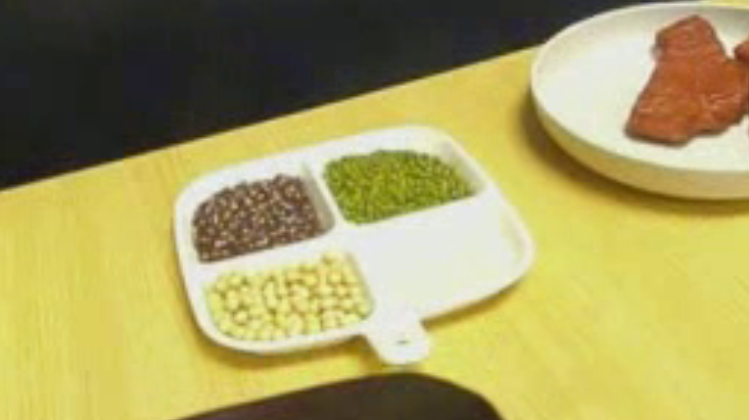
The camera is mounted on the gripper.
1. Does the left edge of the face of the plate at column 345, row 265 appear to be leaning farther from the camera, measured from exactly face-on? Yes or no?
Yes.
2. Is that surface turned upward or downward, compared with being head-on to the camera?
Upward.
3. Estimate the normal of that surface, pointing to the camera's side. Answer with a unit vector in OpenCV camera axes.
[-0.11, -0.80, -0.58]
